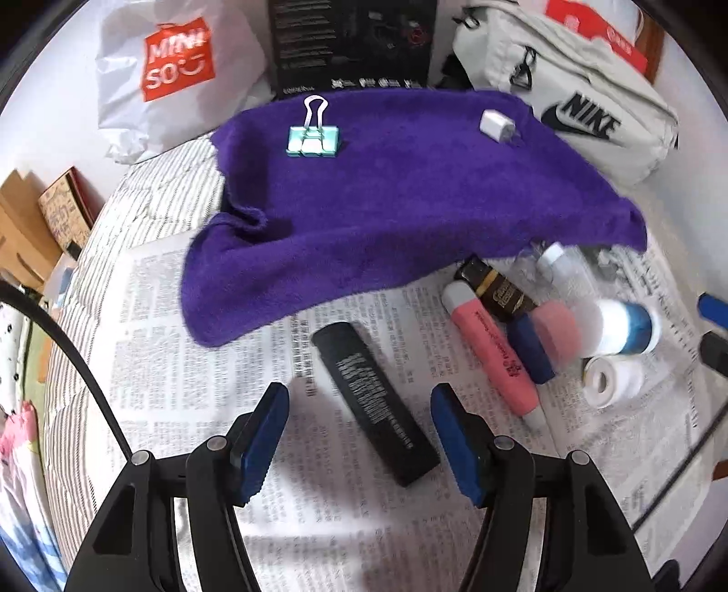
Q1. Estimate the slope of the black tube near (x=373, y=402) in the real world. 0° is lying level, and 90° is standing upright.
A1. 0 degrees

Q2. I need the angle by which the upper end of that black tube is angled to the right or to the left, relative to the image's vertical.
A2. 31 degrees left

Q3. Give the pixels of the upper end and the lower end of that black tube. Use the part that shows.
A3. (x=327, y=324) and (x=421, y=478)

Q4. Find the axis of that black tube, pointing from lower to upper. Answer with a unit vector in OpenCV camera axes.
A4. x=-0.51, y=-0.74, z=0.44

